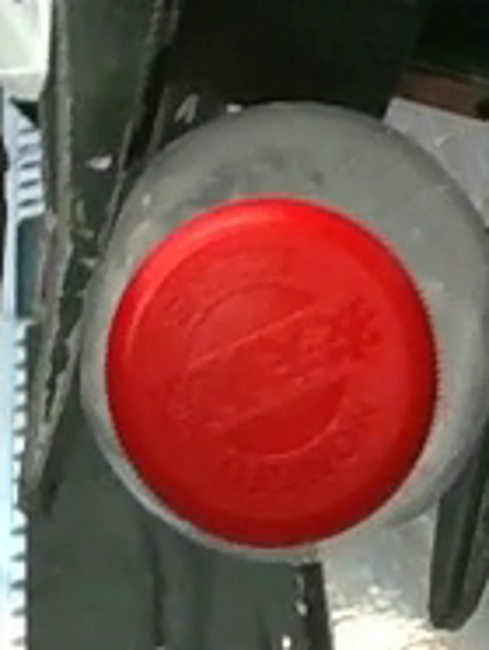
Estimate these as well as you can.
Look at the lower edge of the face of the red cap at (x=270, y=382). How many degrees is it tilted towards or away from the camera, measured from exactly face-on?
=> 4 degrees away
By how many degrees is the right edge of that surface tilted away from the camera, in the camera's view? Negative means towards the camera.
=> -3
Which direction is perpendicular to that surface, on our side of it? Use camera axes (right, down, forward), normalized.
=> [-0.07, 0.03, -1.00]
